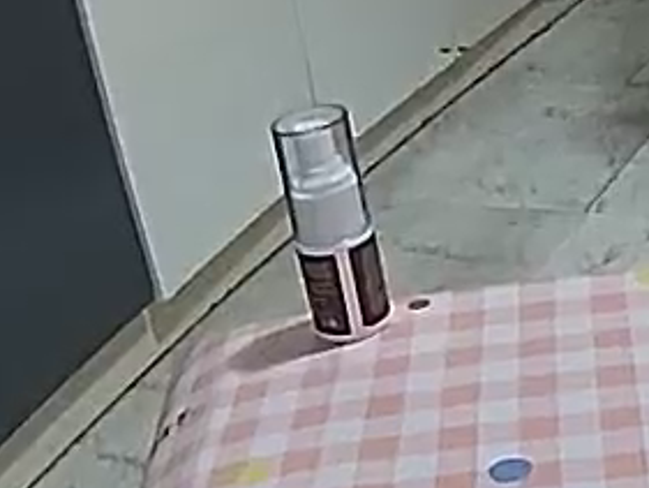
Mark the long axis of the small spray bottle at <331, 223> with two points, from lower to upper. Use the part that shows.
<356, 337> and <308, 109>
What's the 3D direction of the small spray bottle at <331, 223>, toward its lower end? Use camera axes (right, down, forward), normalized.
x=0.22, y=0.95, z=0.23
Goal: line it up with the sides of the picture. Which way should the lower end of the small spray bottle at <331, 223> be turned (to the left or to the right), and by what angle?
Turn it to the left by 12°.
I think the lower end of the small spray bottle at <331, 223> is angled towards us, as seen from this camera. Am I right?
No.
